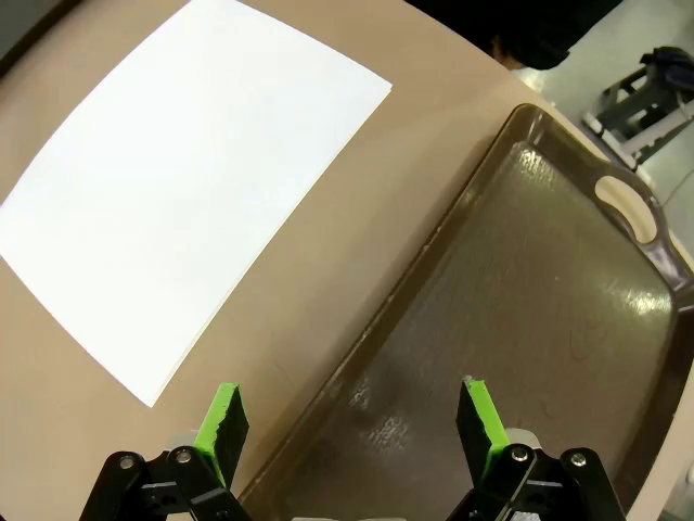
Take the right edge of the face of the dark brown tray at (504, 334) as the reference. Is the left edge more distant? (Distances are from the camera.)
no
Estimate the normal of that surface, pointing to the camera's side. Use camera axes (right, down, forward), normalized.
(0.14, -0.21, -0.97)
